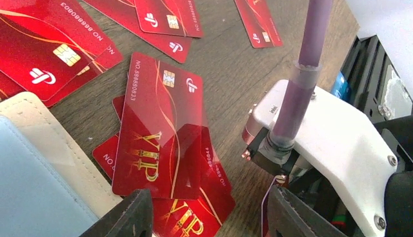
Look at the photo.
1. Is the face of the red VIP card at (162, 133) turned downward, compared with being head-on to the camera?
nope
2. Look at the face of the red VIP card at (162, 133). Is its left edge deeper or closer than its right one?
closer
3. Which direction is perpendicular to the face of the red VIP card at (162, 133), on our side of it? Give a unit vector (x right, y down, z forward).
(0.60, -0.27, -0.75)
